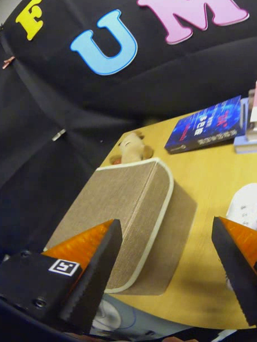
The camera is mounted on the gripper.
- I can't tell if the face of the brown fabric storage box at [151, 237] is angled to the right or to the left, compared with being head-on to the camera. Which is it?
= to the right
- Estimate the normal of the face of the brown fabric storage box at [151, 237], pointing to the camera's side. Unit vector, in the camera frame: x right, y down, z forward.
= x=0.67, y=-0.09, z=-0.74
